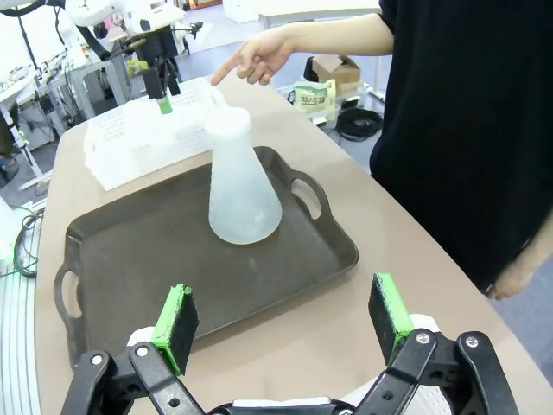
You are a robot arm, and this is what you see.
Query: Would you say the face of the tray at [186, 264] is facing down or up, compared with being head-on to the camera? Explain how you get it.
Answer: Normal (right, down, forward): (-0.08, -0.68, -0.73)
Result: Up
